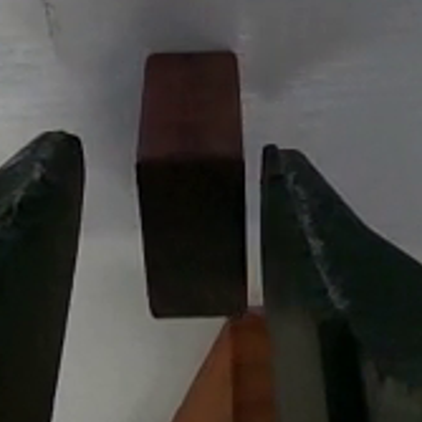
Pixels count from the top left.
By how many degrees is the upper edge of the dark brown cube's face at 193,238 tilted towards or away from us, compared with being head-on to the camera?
39 degrees towards us.
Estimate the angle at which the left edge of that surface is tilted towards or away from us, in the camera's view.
1 degree away from us.
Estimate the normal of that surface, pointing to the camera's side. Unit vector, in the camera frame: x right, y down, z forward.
x=0.01, y=0.61, z=-0.79
